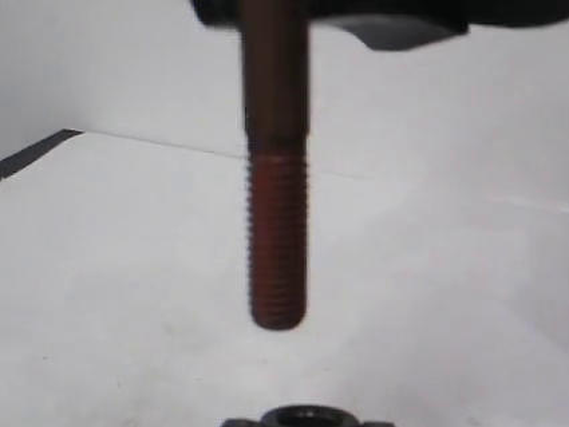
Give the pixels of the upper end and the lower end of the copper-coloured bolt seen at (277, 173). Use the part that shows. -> (276, 0) and (277, 330)
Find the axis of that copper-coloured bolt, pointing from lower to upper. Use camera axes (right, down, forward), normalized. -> (0.00, -0.98, -0.20)
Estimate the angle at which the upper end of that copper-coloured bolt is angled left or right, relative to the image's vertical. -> 0 deg
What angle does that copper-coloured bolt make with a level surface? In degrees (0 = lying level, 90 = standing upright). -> 75 deg
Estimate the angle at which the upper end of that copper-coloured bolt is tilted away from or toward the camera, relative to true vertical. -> Away by 15 deg
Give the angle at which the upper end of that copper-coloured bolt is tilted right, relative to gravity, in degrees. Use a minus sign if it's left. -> -1
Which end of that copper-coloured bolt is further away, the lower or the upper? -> Lower
